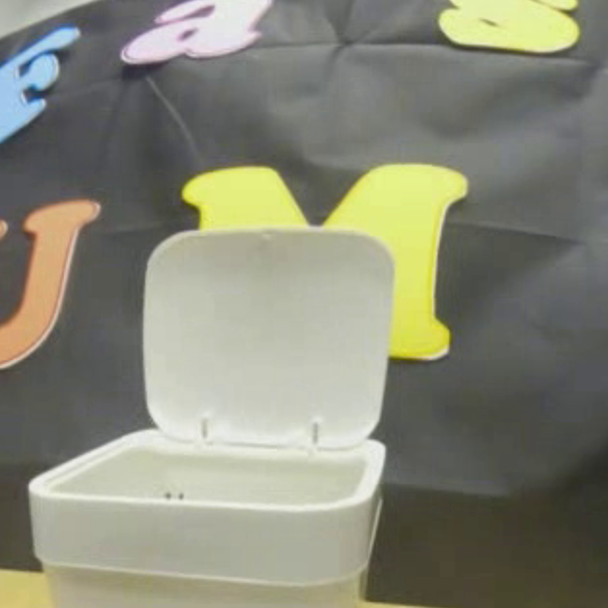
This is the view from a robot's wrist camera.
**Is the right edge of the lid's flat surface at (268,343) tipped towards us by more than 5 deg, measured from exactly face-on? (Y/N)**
Y

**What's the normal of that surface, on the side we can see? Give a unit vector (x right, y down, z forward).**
[-0.18, -0.02, -0.98]

